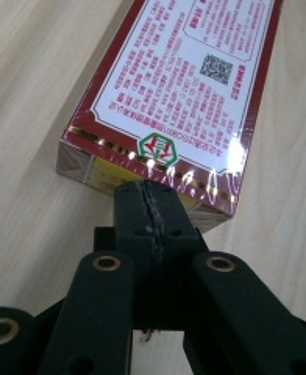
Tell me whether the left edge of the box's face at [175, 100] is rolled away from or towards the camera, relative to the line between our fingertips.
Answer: Towards the camera
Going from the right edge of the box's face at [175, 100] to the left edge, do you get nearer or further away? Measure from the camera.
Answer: Nearer
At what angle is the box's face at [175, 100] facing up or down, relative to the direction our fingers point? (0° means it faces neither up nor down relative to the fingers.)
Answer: 37 deg up
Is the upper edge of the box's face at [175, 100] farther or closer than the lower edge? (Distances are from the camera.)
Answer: Farther
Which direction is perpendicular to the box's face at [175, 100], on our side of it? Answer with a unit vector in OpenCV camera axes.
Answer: [0.29, -0.33, -0.90]
